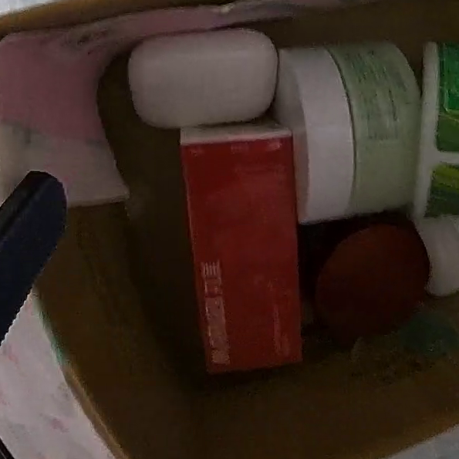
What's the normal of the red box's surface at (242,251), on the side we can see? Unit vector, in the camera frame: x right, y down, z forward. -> (0.09, 0.34, -0.94)
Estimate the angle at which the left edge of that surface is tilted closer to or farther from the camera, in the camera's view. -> Closer to the camera by 8 deg.
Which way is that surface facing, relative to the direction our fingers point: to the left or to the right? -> To the right.
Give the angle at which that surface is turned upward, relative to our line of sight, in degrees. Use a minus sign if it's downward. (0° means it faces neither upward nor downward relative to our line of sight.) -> -23
